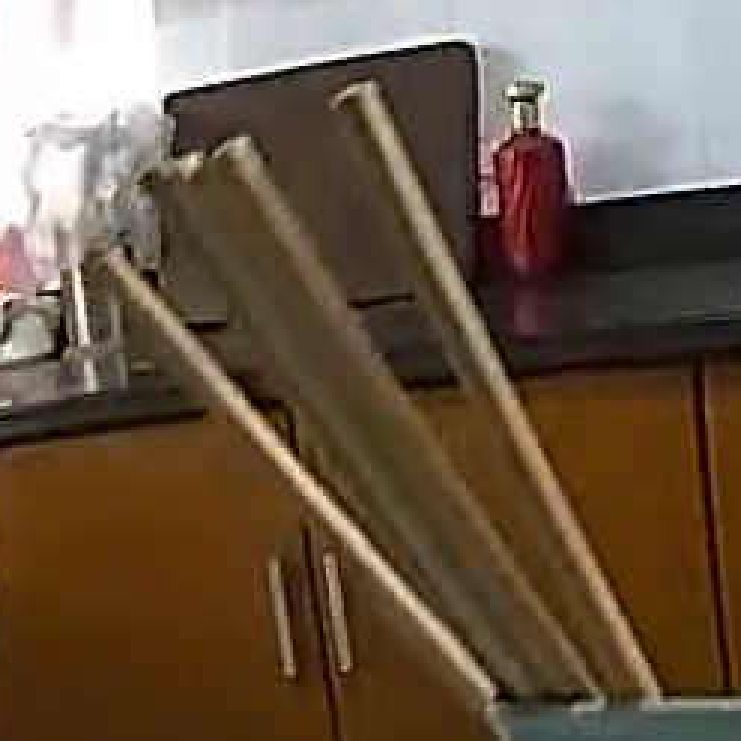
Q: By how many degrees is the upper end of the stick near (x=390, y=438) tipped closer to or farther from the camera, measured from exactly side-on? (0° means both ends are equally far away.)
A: Closer by 16°
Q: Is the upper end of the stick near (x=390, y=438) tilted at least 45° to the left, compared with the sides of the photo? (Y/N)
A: N
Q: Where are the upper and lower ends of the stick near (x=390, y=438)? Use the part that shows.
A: (x=210, y=154) and (x=579, y=718)
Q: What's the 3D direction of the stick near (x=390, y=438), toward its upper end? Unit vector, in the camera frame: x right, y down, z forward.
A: x=-0.54, y=-0.81, z=-0.22
